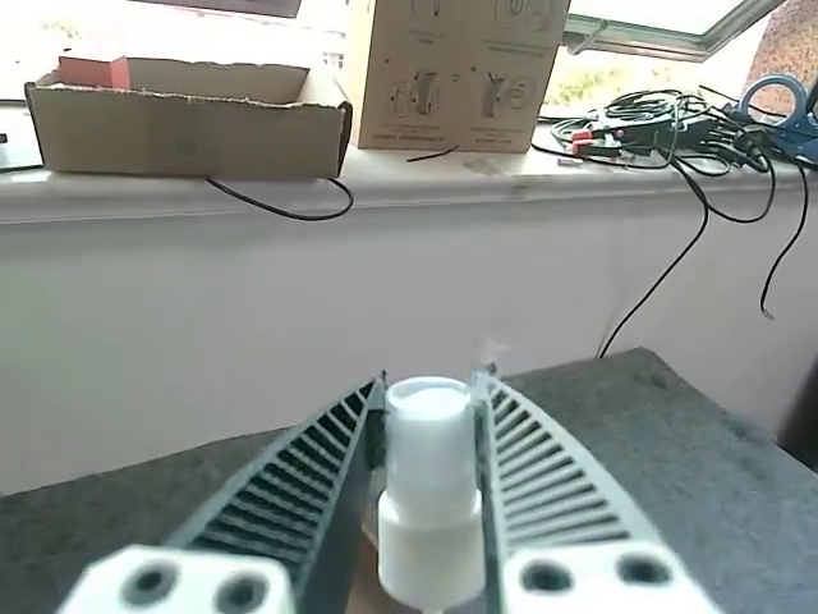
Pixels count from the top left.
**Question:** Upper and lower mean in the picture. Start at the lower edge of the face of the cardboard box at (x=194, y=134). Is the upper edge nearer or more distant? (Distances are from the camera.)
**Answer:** nearer

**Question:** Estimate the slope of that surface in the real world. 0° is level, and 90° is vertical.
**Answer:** 74°

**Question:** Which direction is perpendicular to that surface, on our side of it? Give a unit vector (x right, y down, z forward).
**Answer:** x=0.25, y=0.72, z=-0.65

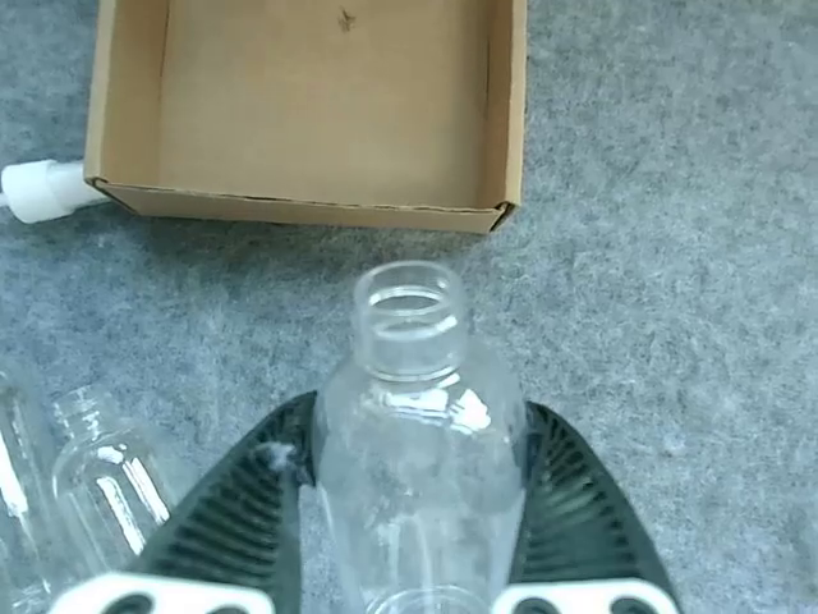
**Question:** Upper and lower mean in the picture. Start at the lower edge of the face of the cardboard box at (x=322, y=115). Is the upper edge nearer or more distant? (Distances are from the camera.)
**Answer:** more distant

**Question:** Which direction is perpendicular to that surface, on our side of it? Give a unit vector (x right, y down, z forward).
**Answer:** x=0.03, y=-0.13, z=-0.99

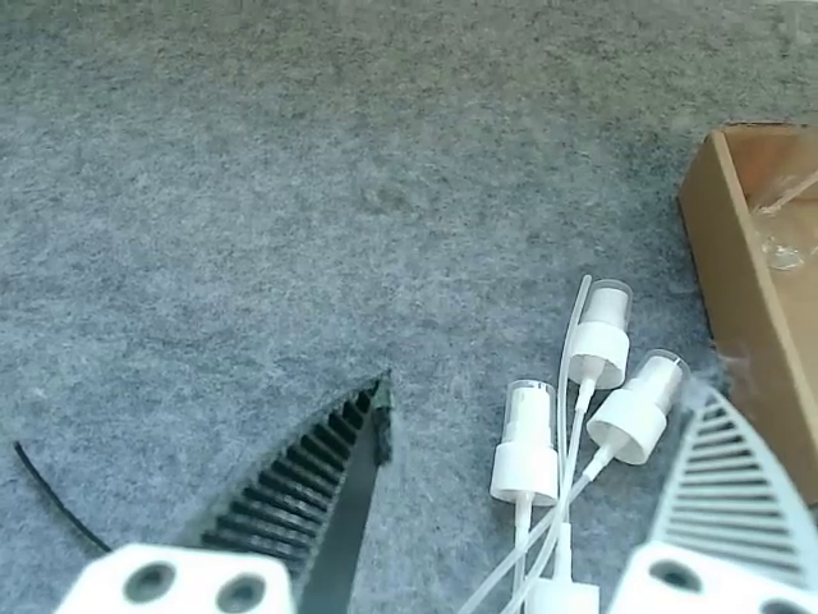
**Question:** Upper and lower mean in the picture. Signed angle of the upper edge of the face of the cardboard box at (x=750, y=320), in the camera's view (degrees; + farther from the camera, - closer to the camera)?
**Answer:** 2

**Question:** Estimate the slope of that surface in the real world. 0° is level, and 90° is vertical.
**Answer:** 89°

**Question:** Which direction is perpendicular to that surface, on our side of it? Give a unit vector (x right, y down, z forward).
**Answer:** x=-1.00, y=-0.02, z=0.01

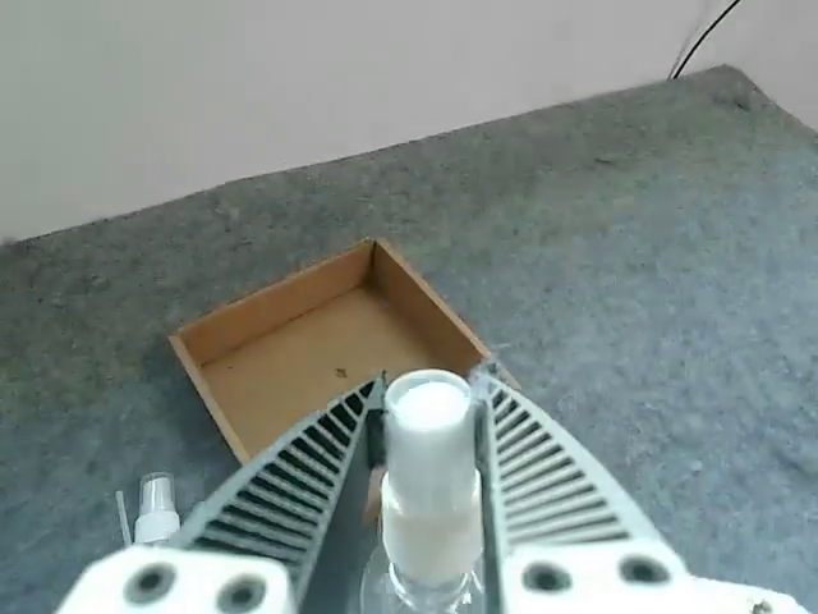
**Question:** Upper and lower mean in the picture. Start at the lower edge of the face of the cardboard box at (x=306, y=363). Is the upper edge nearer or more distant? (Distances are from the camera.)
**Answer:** more distant

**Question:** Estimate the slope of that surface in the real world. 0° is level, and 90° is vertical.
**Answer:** 1°

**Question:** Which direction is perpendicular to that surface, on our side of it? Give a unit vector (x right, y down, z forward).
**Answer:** x=0.07, y=-0.60, z=-0.80

